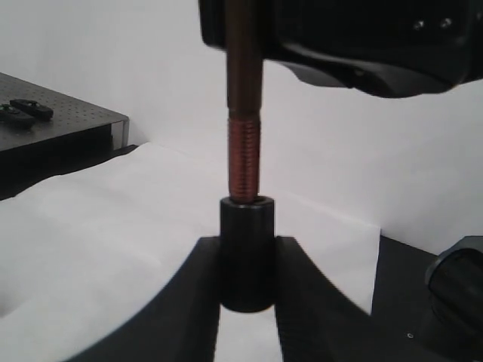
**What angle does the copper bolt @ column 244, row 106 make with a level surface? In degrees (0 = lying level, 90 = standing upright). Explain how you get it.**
Ends: upper column 242, row 0; lower column 246, row 204
Axis, lower to upper (right, down, forward): x=-0.02, y=-0.94, z=-0.33
Up: x=0.20, y=-0.88, z=-0.43
Result: 75°.

